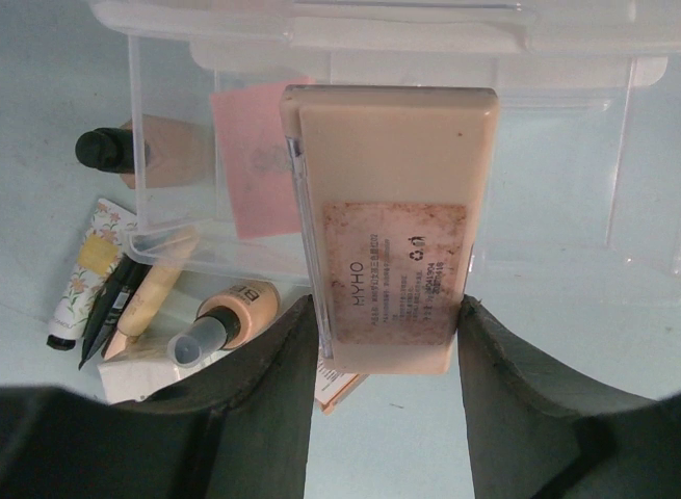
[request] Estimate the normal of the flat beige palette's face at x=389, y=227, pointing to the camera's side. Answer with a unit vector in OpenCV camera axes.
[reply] (-0.11, 0.69, -0.72)
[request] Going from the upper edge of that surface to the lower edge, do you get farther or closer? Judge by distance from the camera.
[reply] Farther.
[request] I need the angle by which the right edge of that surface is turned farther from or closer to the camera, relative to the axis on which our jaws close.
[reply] 2 degrees closer.
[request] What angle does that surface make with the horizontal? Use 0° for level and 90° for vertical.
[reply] 34 degrees.
